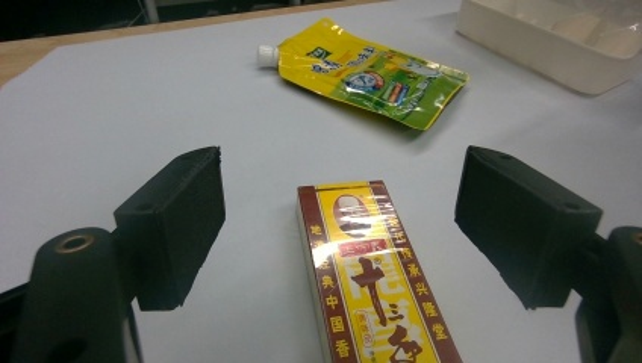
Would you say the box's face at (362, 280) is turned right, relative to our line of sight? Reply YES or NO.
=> YES
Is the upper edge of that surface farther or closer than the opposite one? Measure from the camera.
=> farther
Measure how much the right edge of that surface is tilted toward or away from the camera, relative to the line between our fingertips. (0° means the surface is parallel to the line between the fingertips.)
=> away by 6°
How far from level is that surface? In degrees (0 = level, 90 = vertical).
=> 0°
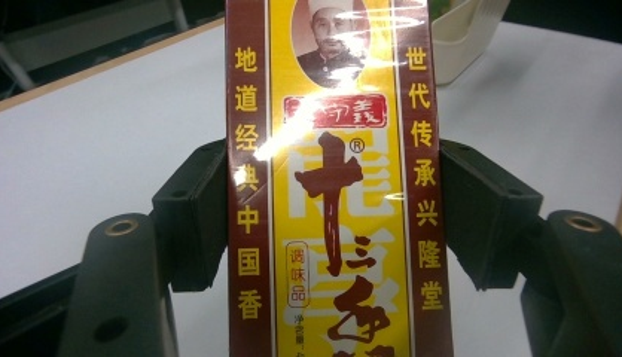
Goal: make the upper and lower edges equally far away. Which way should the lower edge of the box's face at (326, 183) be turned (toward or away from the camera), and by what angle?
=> turn it away from the camera by 5°
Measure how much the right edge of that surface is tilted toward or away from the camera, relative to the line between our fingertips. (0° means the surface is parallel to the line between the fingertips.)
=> away by 2°
